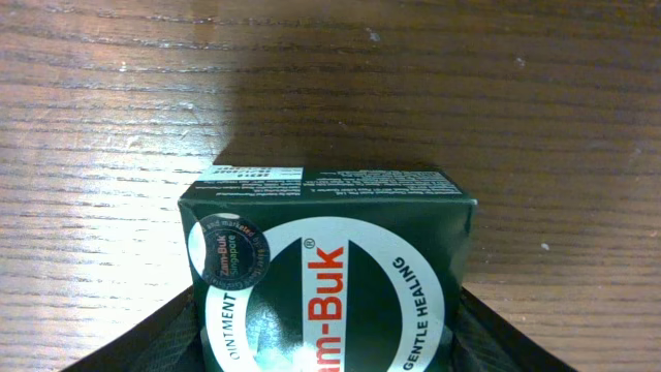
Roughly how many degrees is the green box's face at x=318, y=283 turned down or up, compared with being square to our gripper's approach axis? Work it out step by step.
Normal (right, down, forward): x=0.05, y=0.26, z=-0.96
Fingers: x=0.00, y=-0.42, z=0.91
Result: up by 10°

